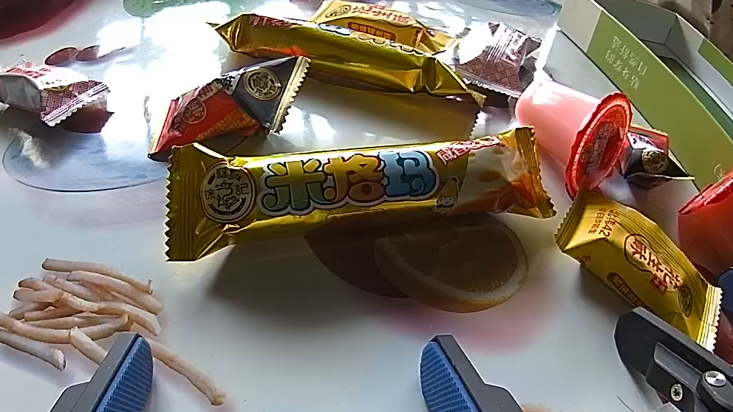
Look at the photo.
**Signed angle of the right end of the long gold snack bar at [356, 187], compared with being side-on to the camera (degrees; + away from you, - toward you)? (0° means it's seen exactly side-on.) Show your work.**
Ends: right [550, 167]; left [161, 210]
Axis, left to right (right, down, forward): (0.96, -0.12, 0.26)
Result: 17

